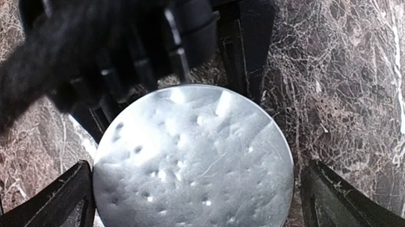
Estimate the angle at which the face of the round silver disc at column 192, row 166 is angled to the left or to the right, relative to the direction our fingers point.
3° to the right.
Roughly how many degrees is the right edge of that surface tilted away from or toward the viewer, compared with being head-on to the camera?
0°.
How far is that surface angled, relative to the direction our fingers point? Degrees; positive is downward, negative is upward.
-39
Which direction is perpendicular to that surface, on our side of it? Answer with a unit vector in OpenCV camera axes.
[0.04, 0.01, -1.00]
